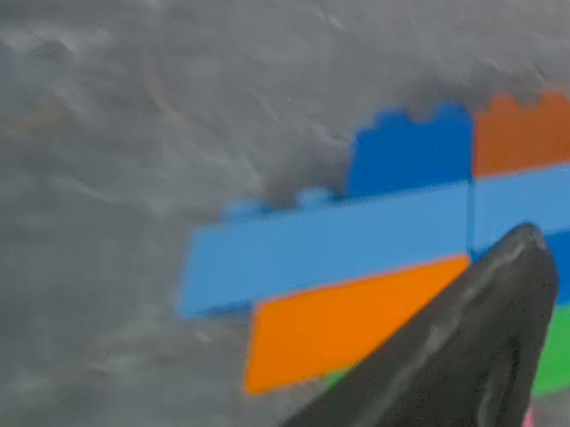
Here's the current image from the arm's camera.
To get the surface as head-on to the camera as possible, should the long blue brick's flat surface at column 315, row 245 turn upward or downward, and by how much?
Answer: turn it down by 9°
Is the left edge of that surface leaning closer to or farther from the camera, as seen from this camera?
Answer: farther
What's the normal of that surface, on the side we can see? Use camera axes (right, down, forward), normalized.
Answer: (-0.28, -0.19, -0.94)
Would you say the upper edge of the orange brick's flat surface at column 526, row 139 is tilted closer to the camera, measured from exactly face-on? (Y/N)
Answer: N
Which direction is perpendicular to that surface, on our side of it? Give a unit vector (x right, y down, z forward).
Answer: (-0.28, -0.16, -0.95)
